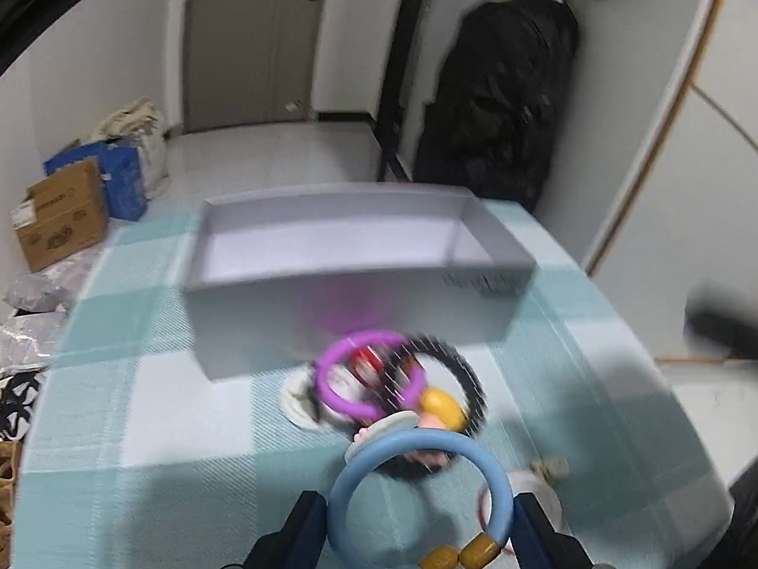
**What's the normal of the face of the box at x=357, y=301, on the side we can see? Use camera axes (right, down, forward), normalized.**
(0.22, 0.53, -0.82)

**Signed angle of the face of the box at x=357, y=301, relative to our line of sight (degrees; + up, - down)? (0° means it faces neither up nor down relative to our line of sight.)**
-35

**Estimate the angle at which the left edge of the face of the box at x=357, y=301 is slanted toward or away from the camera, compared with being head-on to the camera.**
toward by 13 degrees

